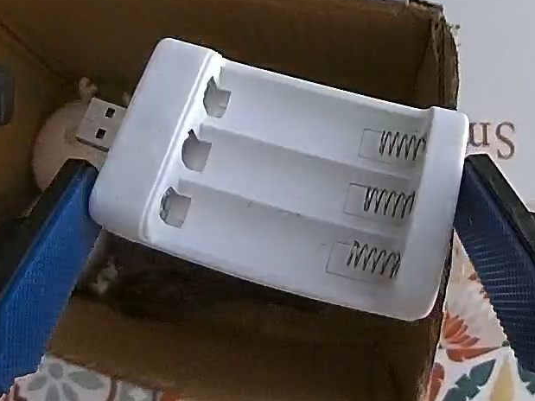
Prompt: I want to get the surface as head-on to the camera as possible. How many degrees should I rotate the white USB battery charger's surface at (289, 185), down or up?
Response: Turn it 13 deg down

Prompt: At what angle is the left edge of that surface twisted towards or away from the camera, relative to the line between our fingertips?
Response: 1 deg away

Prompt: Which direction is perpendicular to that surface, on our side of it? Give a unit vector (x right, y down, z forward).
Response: [-0.03, -0.20, -0.98]

